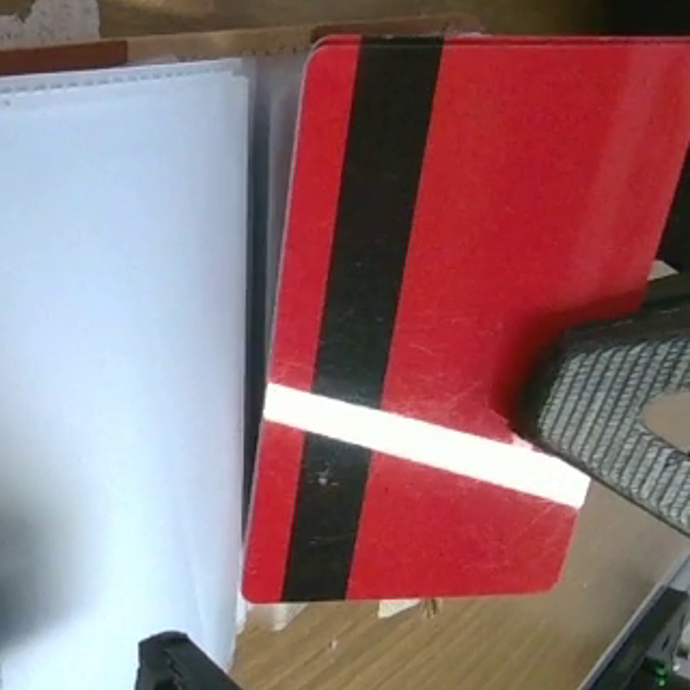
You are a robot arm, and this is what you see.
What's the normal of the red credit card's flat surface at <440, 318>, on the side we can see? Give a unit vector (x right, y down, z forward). (0.43, 0.32, -0.85)
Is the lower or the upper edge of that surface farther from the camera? lower
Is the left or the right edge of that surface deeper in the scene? right
